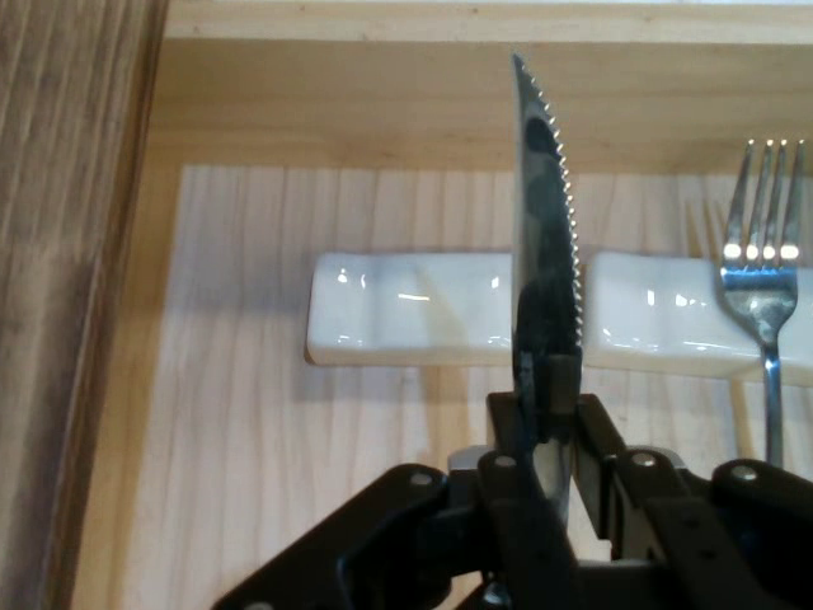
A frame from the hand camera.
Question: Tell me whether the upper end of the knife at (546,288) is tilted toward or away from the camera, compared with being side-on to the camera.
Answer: toward

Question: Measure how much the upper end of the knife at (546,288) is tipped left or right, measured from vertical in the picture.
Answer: left by 2°

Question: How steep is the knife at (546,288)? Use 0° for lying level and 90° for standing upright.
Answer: 29°

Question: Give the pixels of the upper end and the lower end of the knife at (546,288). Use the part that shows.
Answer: (540,52) and (554,521)

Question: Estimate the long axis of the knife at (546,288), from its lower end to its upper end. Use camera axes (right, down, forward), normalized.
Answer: x=-0.07, y=-0.98, z=-0.21

